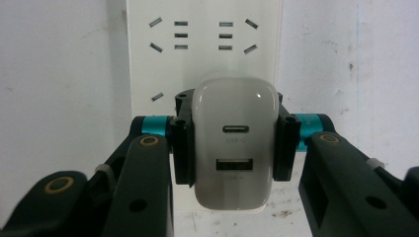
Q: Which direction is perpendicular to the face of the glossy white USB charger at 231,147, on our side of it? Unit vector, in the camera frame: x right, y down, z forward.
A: [-0.02, 0.24, -0.97]
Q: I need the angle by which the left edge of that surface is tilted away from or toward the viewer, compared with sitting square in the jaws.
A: away by 2 degrees
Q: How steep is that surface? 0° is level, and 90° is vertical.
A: 2 degrees
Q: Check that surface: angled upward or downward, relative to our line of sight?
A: down
